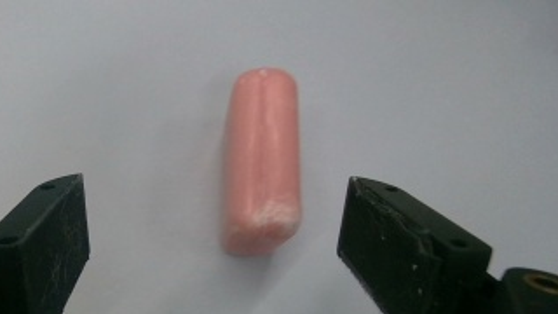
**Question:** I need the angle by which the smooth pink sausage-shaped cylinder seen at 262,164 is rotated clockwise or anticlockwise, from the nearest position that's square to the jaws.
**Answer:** 6 deg clockwise.

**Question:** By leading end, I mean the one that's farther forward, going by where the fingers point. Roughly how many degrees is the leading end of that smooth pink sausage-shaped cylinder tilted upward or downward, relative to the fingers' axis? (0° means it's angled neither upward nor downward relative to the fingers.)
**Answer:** 56 deg up.

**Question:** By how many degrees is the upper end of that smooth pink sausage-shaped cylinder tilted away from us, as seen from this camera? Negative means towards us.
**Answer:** 25

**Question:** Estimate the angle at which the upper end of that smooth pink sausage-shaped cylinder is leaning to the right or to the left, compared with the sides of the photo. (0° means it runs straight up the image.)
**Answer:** 2 deg right.

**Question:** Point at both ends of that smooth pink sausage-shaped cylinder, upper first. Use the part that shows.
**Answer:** 265,68 and 259,255

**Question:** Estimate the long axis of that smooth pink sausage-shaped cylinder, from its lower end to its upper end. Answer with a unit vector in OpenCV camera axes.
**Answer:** [0.01, -0.91, 0.41]

